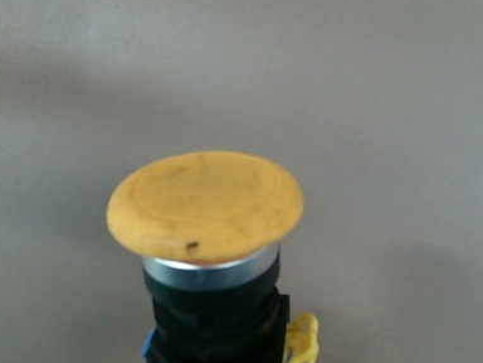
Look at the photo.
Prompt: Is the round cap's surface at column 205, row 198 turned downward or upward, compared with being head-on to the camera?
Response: up

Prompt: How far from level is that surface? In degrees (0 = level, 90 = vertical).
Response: 56°

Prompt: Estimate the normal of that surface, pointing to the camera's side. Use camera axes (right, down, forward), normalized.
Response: (-0.03, -0.84, -0.54)

